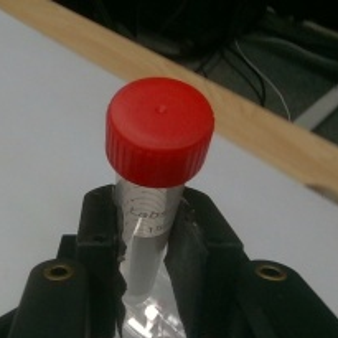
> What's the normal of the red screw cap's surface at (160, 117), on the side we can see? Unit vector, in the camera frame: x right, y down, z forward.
x=0.10, y=-0.58, z=-0.81
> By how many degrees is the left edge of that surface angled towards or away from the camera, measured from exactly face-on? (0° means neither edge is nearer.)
6 deg towards the camera
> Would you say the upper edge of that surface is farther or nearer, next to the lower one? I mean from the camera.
Farther
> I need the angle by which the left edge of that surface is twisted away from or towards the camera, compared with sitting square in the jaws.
2 deg away from the camera
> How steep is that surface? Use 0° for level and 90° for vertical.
9 deg
